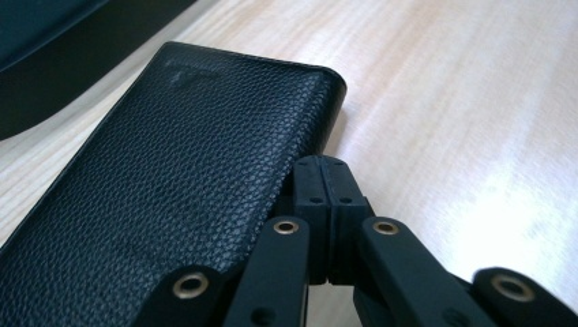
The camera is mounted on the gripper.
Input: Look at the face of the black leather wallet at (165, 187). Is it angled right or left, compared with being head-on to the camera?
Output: left
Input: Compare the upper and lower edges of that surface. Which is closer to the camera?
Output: the lower edge
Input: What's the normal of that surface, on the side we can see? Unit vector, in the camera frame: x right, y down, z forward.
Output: [-0.14, -0.44, -0.89]
